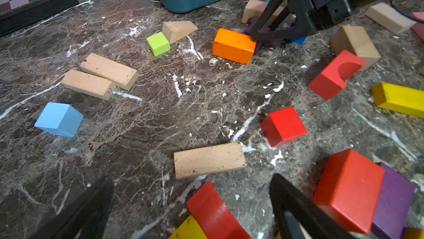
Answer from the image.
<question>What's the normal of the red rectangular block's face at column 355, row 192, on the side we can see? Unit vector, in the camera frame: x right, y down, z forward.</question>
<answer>(0.07, -0.39, -0.92)</answer>
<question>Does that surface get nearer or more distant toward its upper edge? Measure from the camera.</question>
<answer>more distant</answer>
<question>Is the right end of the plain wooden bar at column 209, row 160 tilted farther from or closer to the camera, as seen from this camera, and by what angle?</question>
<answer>6° farther from the camera</answer>
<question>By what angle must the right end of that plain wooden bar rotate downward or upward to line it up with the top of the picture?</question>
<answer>turn it 11° downward</answer>
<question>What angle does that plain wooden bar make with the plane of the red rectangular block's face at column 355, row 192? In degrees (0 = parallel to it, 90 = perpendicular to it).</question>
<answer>1°</answer>
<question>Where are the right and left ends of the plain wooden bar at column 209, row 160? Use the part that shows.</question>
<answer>column 243, row 153 and column 174, row 167</answer>
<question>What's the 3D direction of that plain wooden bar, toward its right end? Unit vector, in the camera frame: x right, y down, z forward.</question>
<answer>(0.97, -0.17, 0.15)</answer>
